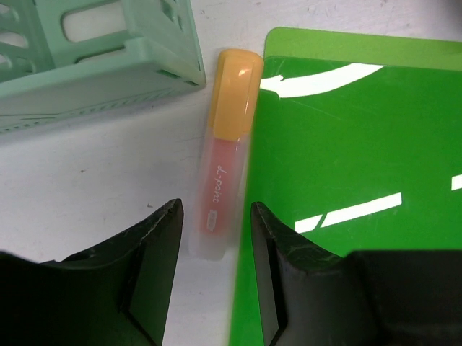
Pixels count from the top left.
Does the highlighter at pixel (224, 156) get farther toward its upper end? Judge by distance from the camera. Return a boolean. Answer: False
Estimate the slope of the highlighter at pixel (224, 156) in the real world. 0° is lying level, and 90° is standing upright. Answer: 3 degrees
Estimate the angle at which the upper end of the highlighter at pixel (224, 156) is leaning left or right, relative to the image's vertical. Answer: Right by 10 degrees
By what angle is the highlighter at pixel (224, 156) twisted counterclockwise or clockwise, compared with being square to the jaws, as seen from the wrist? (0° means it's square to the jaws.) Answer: Clockwise by 12 degrees
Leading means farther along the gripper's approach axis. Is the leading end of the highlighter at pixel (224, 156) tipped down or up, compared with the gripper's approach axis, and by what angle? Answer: Up by 57 degrees
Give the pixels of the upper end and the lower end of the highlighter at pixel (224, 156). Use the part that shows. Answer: (243, 50) and (206, 259)
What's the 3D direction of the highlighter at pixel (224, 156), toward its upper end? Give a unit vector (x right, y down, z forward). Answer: (0.17, -0.94, -0.28)
